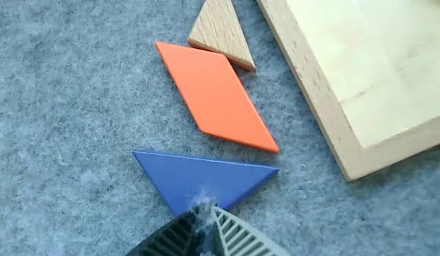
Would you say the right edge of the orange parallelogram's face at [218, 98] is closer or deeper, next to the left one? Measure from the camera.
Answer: closer
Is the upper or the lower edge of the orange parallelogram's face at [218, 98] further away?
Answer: upper
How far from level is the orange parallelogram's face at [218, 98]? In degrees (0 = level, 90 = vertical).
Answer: 1 deg
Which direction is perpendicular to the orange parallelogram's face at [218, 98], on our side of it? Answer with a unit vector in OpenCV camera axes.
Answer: x=-0.19, y=-0.19, z=-0.96
